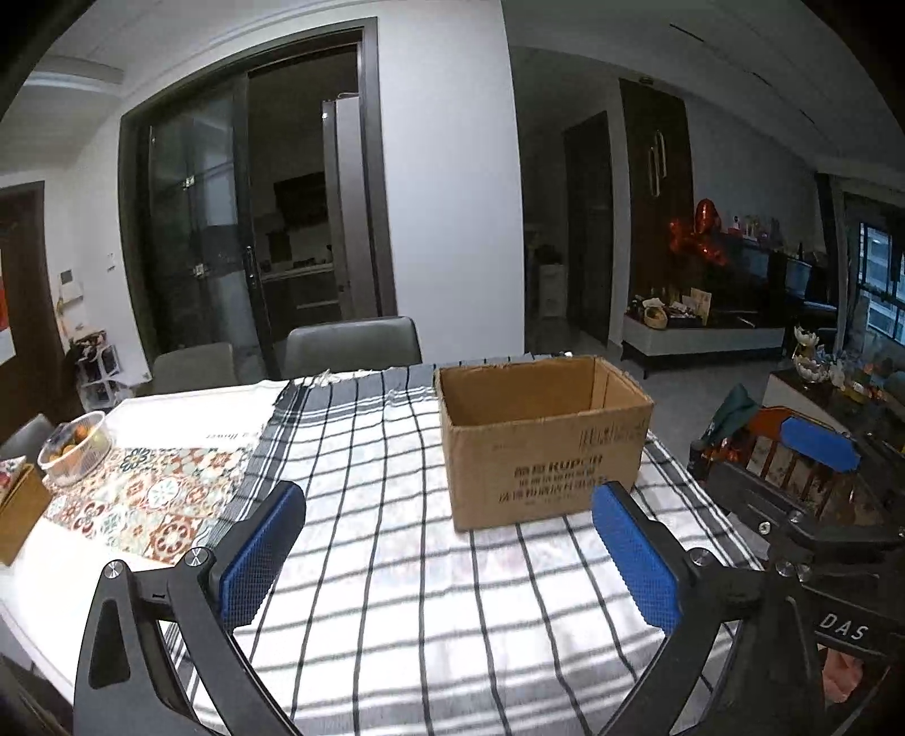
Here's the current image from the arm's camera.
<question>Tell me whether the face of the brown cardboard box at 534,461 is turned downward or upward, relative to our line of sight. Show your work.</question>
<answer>Normal (right, down, forward): (0.10, 0.40, -0.91)
Result: down</answer>
